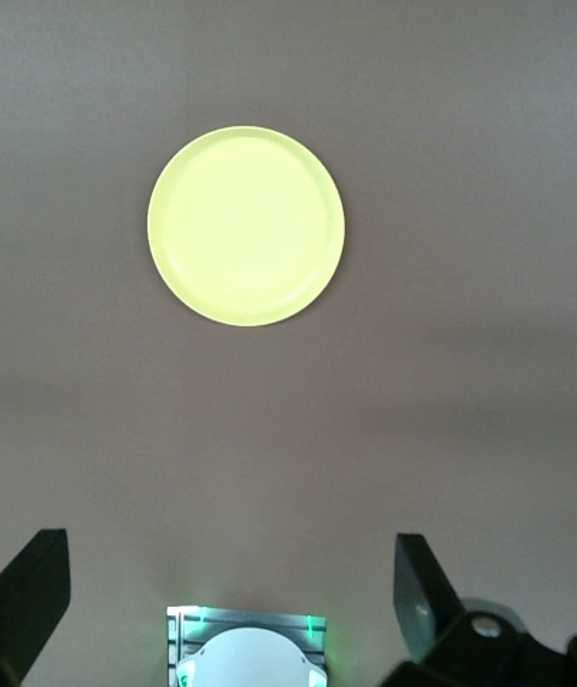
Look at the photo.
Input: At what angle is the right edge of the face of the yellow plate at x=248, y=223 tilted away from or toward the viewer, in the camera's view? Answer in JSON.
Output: {"direction": "toward", "degrees": 5}
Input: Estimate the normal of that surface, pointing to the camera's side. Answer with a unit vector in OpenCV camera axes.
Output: [-0.02, 0.29, -0.96]
